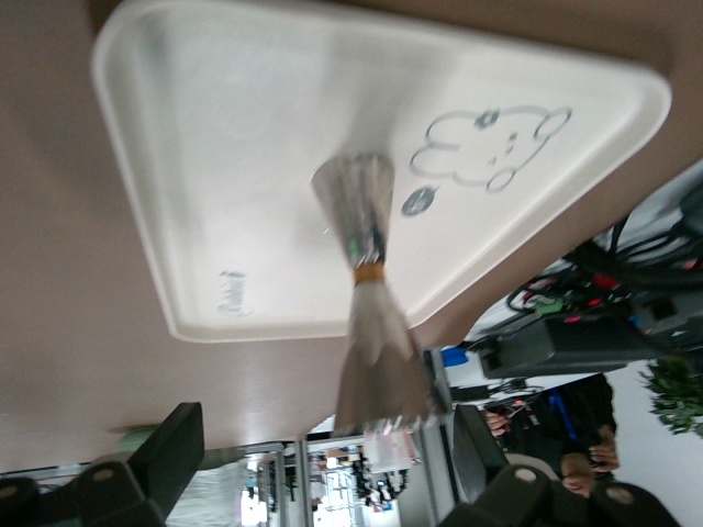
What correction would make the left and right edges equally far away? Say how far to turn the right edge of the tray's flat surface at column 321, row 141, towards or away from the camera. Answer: turn it 8 degrees towards the camera
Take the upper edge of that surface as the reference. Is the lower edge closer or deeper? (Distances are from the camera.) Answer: deeper
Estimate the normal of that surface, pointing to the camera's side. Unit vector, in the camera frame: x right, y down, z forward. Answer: [0.13, 0.89, -0.43]
